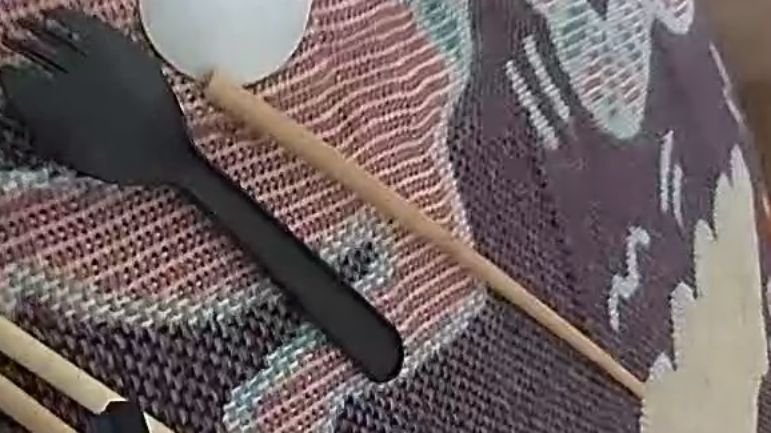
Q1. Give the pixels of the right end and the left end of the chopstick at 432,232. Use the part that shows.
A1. 644,394 and 206,82

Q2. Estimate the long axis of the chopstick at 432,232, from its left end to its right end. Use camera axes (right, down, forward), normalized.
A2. x=0.67, y=0.43, z=0.61

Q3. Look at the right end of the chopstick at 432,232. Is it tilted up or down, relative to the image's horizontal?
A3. Down.

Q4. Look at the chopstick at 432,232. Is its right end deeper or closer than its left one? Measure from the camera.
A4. Deeper.

